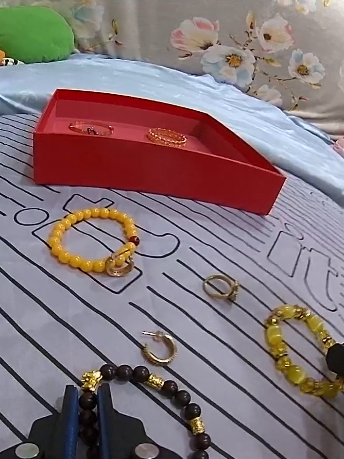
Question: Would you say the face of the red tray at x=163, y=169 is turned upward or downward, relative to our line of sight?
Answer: Downward.

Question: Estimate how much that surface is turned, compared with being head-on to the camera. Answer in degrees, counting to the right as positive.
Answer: 13

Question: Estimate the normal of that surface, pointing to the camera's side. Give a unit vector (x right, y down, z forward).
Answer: (0.21, 0.62, -0.76)

